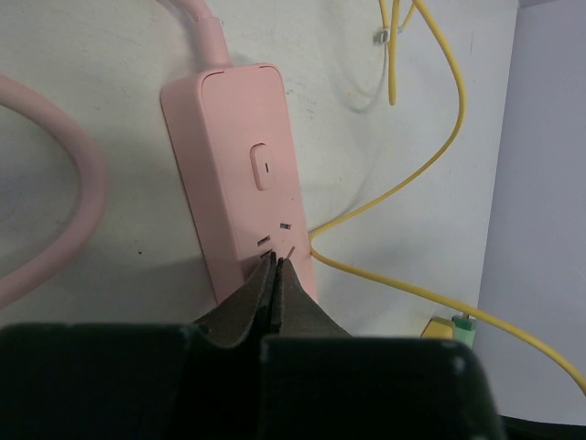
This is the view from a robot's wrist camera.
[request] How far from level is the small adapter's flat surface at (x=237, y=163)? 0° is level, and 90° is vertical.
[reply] 1 deg
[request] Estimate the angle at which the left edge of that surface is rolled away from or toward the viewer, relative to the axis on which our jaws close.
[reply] Toward by 50 deg
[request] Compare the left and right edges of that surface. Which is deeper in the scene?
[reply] Right
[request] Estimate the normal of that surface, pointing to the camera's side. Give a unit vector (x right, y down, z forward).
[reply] (0.76, 0.14, -0.64)
